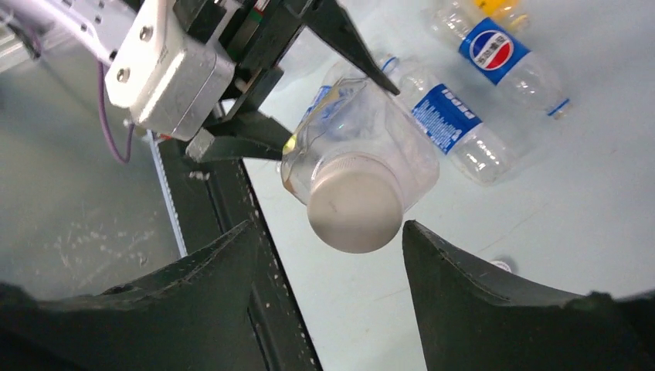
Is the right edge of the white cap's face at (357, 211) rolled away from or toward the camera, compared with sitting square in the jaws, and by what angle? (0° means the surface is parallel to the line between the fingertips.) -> Toward the camera by 8°
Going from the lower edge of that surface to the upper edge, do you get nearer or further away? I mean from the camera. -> Nearer
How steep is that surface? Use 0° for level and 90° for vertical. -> 29°
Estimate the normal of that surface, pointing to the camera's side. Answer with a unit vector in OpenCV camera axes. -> x=-0.16, y=0.23, z=-0.96
